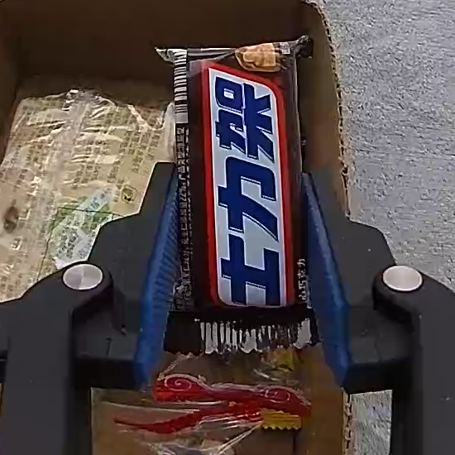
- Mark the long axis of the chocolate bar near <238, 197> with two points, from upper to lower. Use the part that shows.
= <232, 40> and <245, 351>
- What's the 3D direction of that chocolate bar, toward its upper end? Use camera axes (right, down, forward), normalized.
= x=-0.04, y=-1.00, z=-0.03
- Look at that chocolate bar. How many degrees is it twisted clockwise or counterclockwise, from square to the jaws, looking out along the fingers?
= counterclockwise by 3°
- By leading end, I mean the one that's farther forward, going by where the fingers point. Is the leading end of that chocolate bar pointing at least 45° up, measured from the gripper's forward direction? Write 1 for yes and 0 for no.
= 1
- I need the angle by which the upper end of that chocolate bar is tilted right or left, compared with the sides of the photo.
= left by 2°
